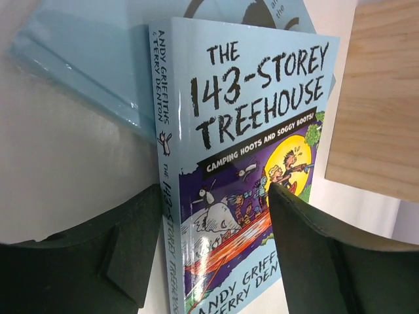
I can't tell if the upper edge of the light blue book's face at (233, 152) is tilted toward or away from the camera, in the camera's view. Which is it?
toward
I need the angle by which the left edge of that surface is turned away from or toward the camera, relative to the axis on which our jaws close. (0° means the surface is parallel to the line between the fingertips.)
toward by 40 degrees
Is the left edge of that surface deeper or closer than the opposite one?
closer
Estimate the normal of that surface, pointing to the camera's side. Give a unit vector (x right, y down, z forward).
[0.62, 0.28, -0.73]
